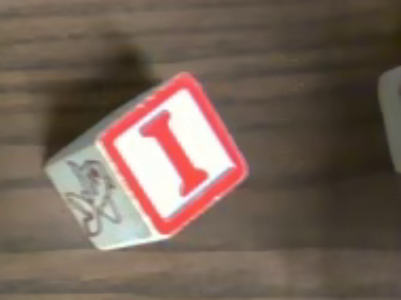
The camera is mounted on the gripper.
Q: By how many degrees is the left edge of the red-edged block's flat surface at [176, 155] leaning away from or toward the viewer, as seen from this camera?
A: Toward by 34 degrees
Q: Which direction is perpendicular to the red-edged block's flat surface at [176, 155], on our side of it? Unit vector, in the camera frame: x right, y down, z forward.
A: (0.57, -0.19, -0.80)
